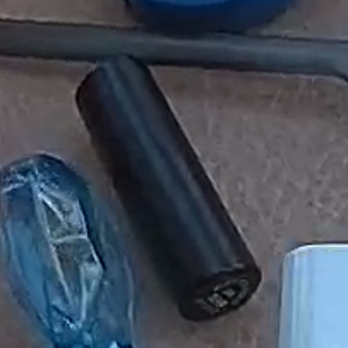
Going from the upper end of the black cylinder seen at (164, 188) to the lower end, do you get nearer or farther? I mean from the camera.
Nearer
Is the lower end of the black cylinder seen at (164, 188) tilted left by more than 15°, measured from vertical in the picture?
No
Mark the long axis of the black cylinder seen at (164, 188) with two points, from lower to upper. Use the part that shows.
(228, 313) and (103, 61)
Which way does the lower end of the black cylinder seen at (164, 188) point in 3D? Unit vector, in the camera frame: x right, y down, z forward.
x=0.40, y=0.79, z=-0.47
